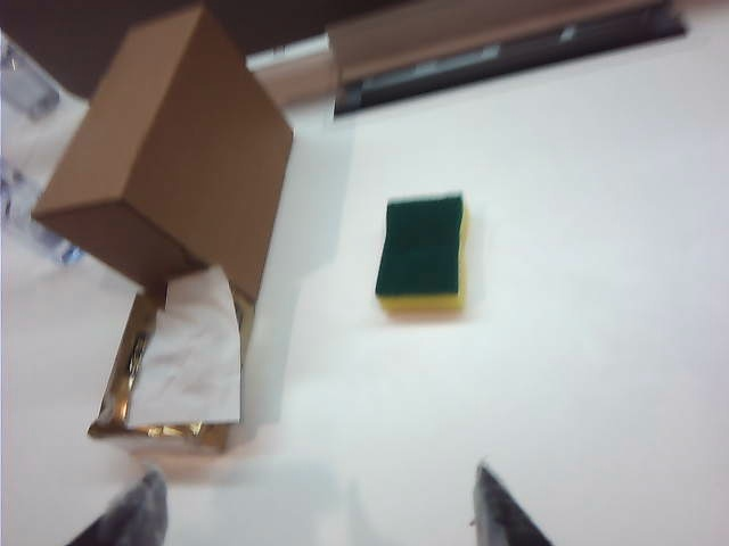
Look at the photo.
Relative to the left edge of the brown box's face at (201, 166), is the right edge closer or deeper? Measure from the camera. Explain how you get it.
Normal (right, down, forward): [0.92, -0.12, -0.38]
Result: Deeper.

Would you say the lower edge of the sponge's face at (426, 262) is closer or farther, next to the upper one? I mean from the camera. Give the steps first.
Normal (right, down, forward): [-0.33, -0.53, -0.78]
Result: Closer.

